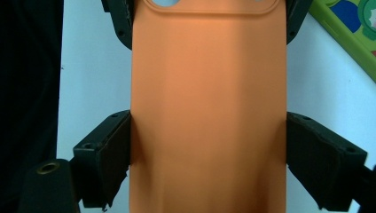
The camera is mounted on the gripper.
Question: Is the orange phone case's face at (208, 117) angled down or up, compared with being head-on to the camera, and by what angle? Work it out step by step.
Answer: Normal (right, down, forward): x=0.03, y=0.00, z=-1.00
Result: 3 degrees down.

